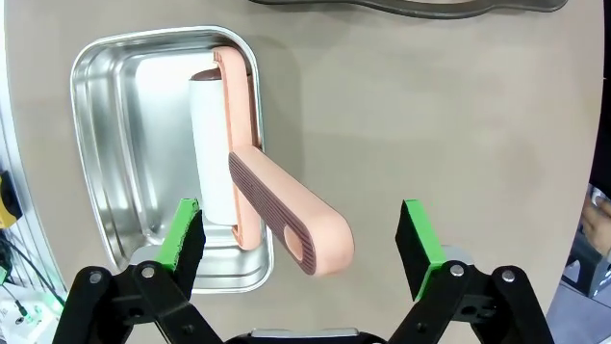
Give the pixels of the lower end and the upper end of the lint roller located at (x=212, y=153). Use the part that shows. (x=223, y=226) and (x=204, y=79)
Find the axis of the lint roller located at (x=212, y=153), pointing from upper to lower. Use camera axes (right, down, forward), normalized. x=0.04, y=0.92, z=0.39
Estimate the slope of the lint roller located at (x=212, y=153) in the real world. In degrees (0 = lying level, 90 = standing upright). 2 deg.
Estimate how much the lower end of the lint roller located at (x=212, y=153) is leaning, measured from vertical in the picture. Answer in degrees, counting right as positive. 7
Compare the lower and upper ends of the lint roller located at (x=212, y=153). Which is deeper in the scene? The lower end.
